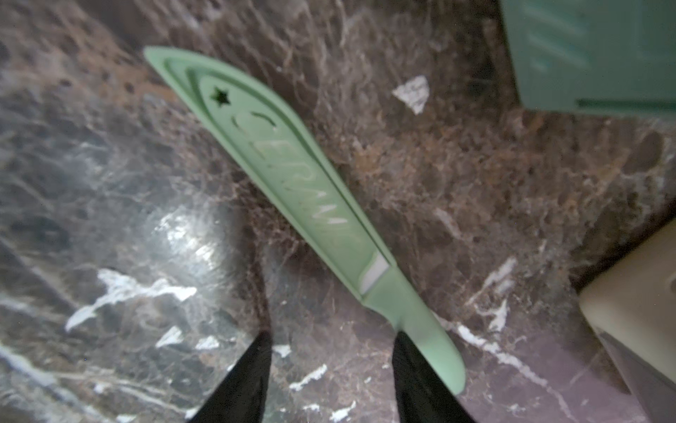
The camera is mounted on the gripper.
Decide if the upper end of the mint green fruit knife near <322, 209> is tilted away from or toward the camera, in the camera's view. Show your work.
Ends: upper <170, 25>; lower <467, 385>
Axis, lower to upper (right, down, forward): x=-0.57, y=-0.68, z=-0.45
Result: Toward the camera
